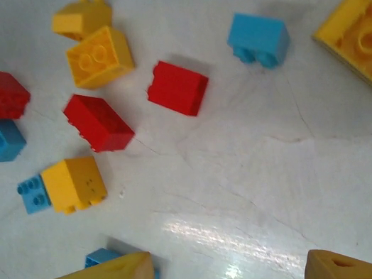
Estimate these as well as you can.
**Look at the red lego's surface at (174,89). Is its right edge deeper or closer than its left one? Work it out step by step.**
Normal (right, down, forward): [-0.47, 0.03, -0.88]
Result: closer

